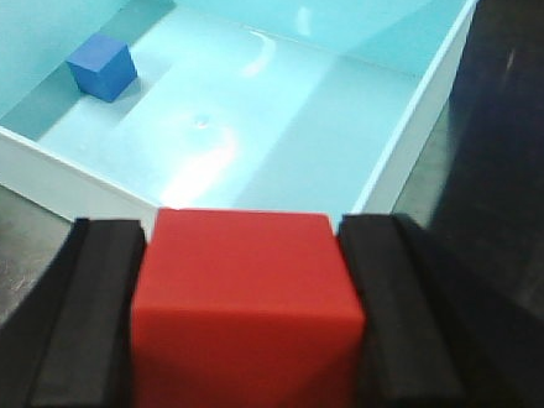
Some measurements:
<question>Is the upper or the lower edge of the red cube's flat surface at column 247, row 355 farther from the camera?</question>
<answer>the lower edge</answer>
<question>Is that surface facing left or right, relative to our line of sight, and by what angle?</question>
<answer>right by 4 degrees</answer>
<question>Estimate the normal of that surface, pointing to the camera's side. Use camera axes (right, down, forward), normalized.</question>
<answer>[0.09, 0.52, -0.85]</answer>
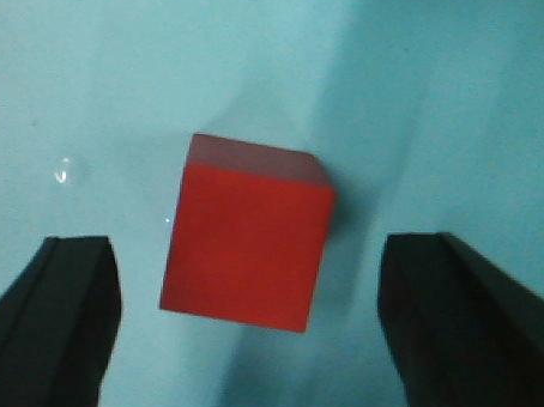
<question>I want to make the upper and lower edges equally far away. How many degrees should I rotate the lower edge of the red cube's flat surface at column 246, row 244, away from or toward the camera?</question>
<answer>turn it toward the camera by 17 degrees</answer>
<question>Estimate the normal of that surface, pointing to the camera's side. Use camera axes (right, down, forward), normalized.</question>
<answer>[0.10, 0.23, -0.97]</answer>
